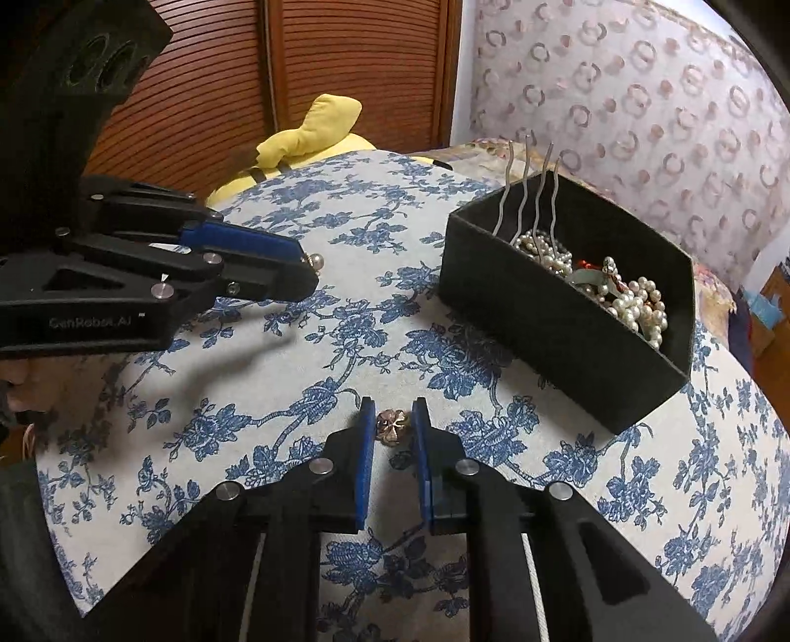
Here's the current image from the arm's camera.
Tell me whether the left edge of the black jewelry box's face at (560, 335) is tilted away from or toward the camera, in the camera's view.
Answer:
away
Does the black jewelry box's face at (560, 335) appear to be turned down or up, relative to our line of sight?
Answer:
down
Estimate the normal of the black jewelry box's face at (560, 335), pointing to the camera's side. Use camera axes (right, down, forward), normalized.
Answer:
(-0.72, 0.55, -0.43)
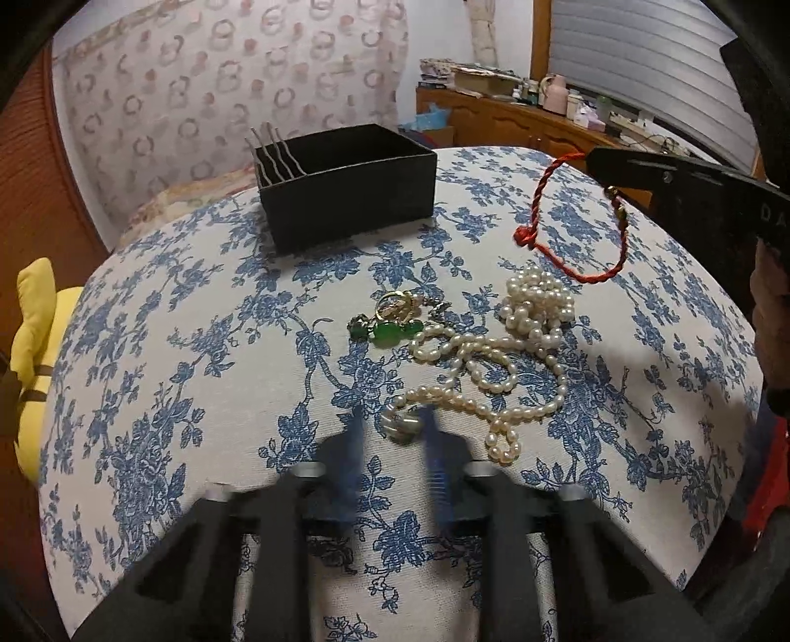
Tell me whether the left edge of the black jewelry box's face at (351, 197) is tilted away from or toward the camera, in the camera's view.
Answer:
toward
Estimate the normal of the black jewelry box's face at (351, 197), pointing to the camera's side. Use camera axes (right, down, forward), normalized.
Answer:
(0.41, 0.70, -0.58)
